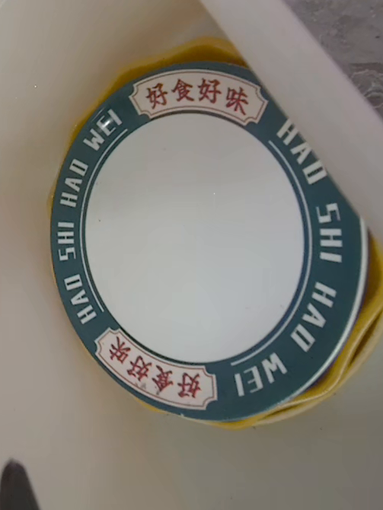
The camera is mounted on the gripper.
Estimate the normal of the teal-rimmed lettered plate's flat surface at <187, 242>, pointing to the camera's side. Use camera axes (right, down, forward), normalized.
(-0.46, 0.06, -0.88)

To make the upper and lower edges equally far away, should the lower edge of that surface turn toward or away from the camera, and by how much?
turn it 3° toward the camera

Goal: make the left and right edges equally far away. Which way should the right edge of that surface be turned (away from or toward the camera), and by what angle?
turn it 28° away from the camera

